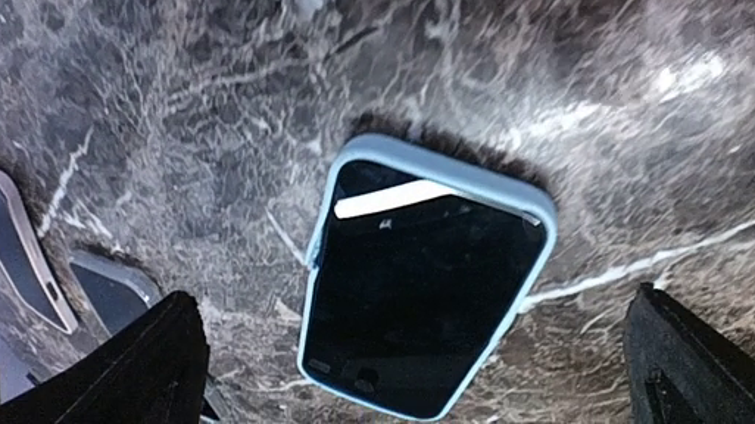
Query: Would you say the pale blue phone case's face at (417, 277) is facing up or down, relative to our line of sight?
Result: down
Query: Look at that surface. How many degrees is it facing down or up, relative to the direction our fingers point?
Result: up by 3 degrees
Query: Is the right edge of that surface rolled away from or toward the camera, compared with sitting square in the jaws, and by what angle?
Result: toward by 14 degrees
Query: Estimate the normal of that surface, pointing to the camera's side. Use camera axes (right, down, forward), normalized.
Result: [-0.31, 0.60, -0.74]
